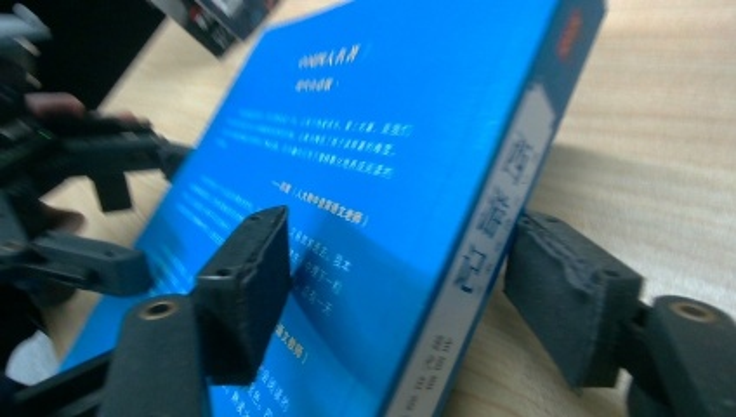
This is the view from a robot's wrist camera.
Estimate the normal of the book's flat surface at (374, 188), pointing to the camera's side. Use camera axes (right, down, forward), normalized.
(-0.59, -0.38, -0.71)
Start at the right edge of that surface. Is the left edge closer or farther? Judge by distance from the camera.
Farther.
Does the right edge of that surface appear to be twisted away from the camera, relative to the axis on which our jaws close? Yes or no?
No.
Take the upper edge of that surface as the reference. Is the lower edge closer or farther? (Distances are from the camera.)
Closer.
